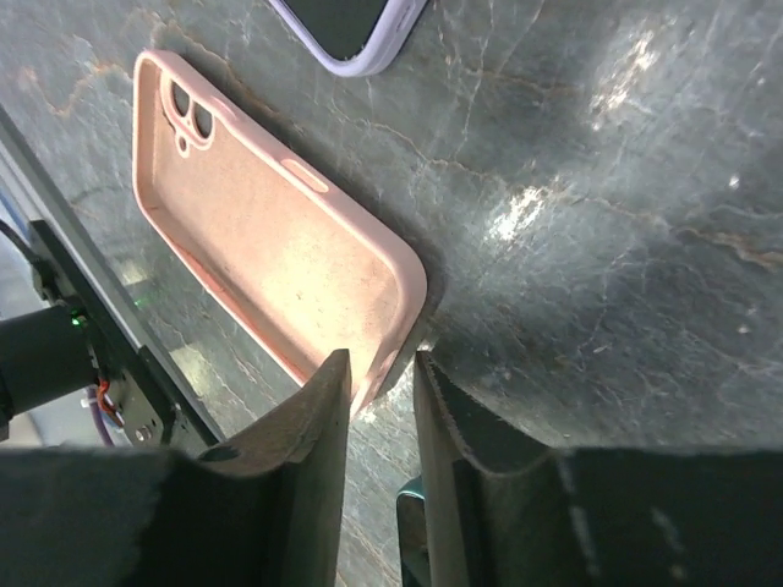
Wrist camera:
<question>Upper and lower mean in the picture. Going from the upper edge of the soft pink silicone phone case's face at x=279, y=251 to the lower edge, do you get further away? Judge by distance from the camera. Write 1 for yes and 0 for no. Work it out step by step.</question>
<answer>Normal (right, down, forward): (-0.62, 0.31, -0.72)
Result: 1</answer>
